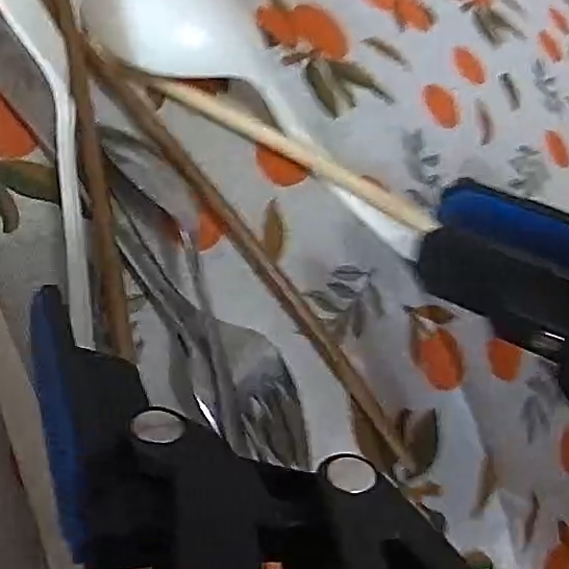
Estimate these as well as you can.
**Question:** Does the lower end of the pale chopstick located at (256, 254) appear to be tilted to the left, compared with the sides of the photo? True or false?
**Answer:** false

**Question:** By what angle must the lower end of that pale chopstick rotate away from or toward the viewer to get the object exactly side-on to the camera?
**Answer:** turn it 5 deg toward the viewer

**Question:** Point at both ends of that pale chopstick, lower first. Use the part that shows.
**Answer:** (411, 468) and (83, 48)

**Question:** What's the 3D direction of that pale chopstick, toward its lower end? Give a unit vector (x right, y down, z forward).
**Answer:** [0.62, 0.77, 0.13]

